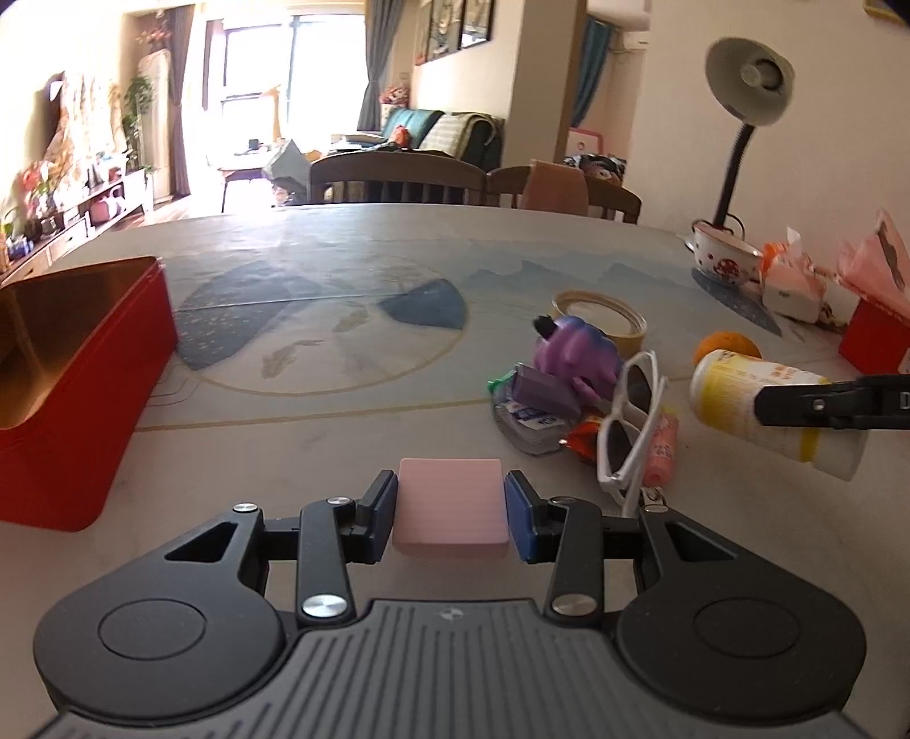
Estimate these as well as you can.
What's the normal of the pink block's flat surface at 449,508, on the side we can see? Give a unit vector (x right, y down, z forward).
x=-0.03, y=-0.75, z=-0.66
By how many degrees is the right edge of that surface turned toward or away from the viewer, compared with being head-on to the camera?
toward by 3°
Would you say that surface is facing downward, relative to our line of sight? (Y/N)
N
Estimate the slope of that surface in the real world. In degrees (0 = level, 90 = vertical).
10°
